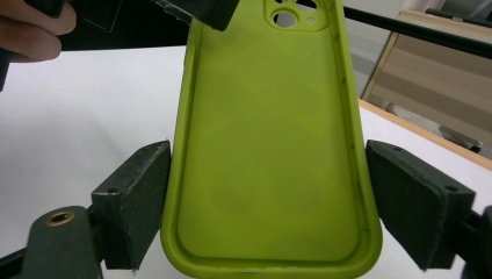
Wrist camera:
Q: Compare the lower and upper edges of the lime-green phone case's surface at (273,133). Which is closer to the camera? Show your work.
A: Normal (right, down, forward): [0.00, -0.40, -0.92]
Result: The lower edge.
